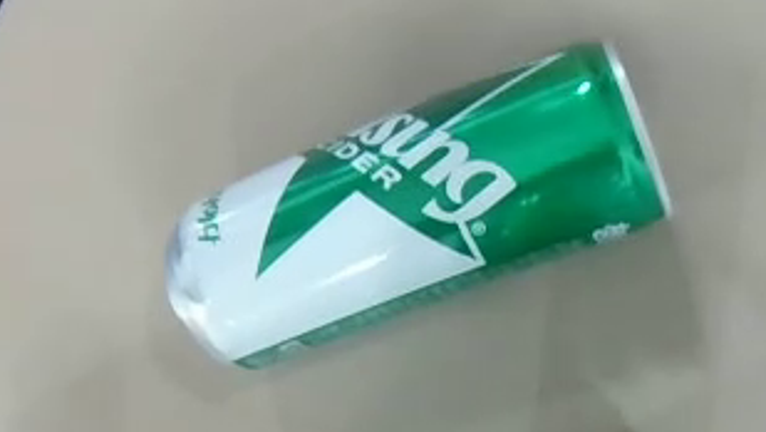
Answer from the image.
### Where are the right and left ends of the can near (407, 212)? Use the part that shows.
(643, 123) and (175, 312)

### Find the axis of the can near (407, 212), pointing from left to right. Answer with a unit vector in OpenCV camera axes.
x=0.89, y=-0.37, z=-0.28

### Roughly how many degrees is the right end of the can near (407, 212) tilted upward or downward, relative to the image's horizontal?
22° up.

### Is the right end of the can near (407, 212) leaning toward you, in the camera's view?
Yep.

